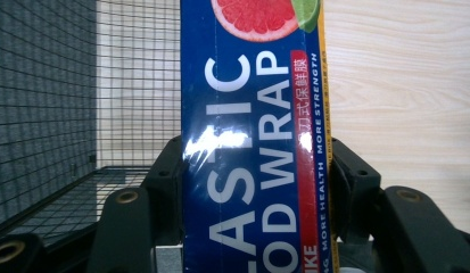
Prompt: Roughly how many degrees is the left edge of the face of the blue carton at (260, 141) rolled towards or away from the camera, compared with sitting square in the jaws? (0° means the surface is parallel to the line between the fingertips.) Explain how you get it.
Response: Normal (right, down, forward): [-0.04, -0.06, -1.00]
Line between the fingertips: [1.00, 0.00, 0.02]
Result: Away from the camera by 4°.

